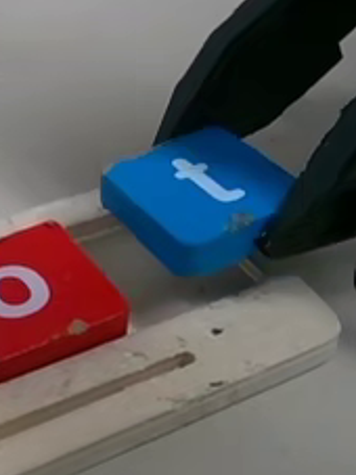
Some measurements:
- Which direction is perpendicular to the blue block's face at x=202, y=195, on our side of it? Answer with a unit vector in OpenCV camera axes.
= x=0.06, y=-0.76, z=-0.65
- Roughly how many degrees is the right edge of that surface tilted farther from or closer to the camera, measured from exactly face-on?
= 6 degrees farther from the camera
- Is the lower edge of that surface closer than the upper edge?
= yes
